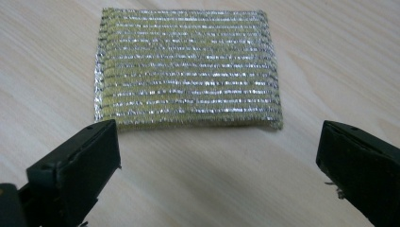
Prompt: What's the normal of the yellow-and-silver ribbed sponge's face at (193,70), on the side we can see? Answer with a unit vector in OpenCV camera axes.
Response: [0.08, -0.24, -0.97]

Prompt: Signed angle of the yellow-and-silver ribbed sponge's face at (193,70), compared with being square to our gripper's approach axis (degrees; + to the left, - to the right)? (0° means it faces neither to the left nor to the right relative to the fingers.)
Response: -5

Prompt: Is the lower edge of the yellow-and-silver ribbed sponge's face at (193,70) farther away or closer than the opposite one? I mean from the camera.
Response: closer

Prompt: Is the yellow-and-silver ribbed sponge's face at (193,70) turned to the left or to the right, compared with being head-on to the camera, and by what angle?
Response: right by 3°

